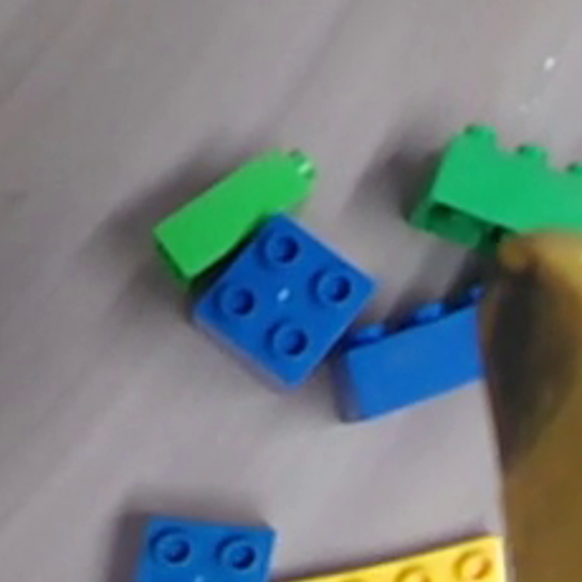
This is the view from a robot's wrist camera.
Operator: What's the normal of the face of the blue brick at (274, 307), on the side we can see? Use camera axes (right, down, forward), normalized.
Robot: x=0.09, y=-0.11, z=-0.99
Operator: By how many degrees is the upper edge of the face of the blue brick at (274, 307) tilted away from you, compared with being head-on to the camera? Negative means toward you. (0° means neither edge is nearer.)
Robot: 6
